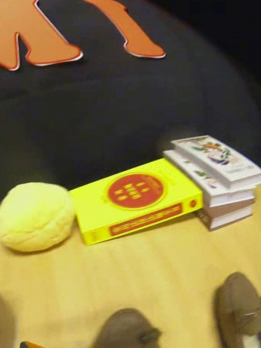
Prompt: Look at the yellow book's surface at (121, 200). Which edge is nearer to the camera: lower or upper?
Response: the lower edge

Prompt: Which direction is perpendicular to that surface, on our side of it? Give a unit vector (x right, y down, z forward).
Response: x=-0.20, y=-0.83, z=-0.52

